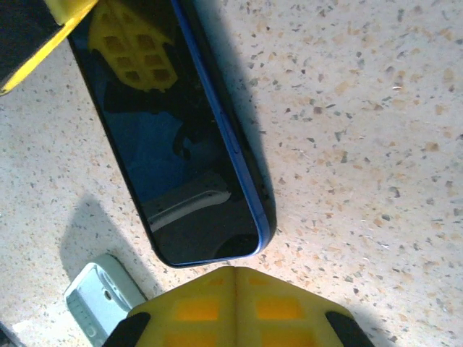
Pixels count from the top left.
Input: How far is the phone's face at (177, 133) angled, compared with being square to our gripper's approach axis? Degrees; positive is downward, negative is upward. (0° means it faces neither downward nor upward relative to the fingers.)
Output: -10
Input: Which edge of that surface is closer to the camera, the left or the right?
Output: right
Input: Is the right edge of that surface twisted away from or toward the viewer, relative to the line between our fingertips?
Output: toward
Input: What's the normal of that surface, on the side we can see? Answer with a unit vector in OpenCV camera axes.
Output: (-0.46, 0.24, -0.85)
